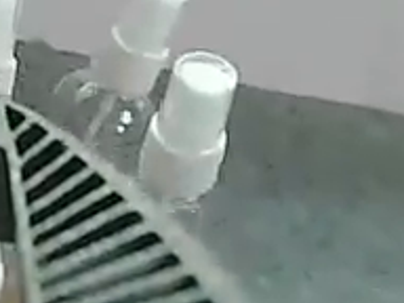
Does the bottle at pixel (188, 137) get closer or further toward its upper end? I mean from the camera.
closer
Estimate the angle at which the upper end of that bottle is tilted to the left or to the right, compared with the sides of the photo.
right by 15°
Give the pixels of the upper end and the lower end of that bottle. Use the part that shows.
(210, 53) and (165, 222)
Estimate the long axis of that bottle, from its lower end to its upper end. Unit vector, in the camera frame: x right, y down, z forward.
(0.22, -0.75, -0.62)
